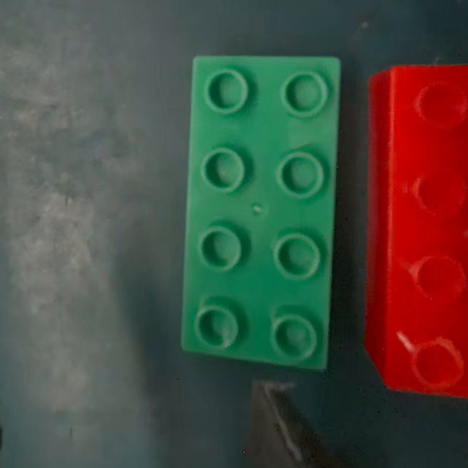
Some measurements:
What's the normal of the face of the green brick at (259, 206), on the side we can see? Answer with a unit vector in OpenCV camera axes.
[0.00, 0.18, -0.98]

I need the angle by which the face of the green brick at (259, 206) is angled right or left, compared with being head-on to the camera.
3 deg right

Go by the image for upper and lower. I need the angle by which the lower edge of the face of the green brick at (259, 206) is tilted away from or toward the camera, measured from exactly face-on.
7 deg away

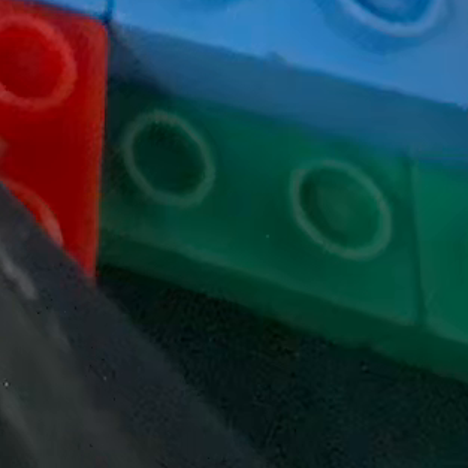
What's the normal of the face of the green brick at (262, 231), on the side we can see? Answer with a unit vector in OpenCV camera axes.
[0.24, -0.21, -0.95]

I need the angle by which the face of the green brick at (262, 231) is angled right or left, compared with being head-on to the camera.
15 deg right

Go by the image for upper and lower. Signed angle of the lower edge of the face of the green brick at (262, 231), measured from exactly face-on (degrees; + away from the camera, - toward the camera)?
-13

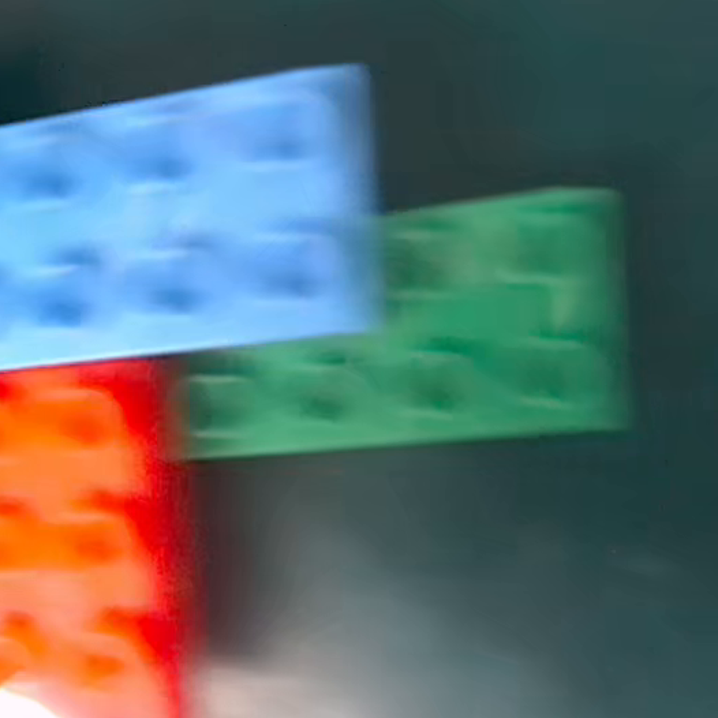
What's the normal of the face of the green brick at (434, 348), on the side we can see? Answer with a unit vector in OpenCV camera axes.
[-0.02, 0.04, -1.00]

